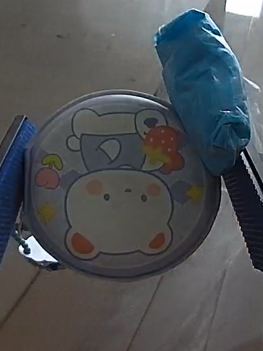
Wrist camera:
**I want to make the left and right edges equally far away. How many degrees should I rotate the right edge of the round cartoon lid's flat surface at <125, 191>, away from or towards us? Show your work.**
Normal (right, down, forward): x=0.00, y=-0.15, z=-0.99
Result: turn it 1 degree away from us

